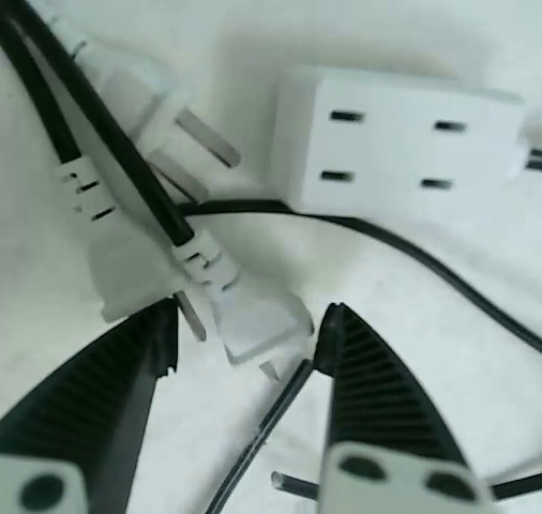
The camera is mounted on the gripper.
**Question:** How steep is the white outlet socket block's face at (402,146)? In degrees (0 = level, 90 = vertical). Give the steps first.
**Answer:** Normal (right, down, forward): [0.20, 0.37, -0.91]
Up: [0.20, 0.34, -0.92]
Result: 2°

